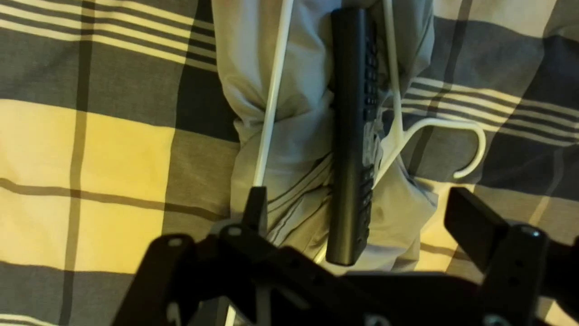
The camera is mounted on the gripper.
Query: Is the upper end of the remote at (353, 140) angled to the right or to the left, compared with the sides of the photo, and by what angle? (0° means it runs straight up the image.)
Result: Right by 2°
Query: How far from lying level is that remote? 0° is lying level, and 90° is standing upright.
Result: 5°
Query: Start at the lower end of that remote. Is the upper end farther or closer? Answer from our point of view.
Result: Closer
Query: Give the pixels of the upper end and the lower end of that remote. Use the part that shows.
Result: (357, 7) and (350, 265)
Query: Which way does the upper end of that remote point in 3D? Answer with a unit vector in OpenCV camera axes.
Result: (-0.01, -0.98, -0.21)
